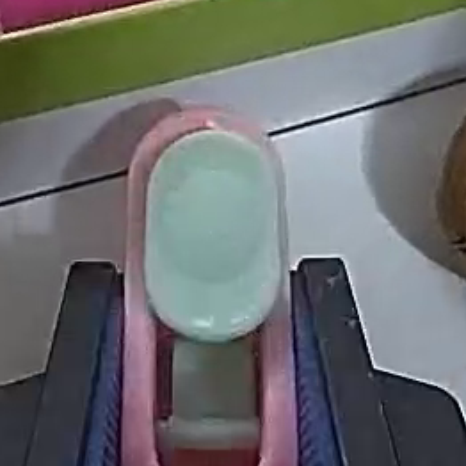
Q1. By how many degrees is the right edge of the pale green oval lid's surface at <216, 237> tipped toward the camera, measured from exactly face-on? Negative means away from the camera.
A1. -5

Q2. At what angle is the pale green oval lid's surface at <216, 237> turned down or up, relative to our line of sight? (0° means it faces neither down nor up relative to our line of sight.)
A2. 31° up.

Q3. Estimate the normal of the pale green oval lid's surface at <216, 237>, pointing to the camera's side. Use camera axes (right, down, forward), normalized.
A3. x=0.08, y=-0.51, z=-0.86

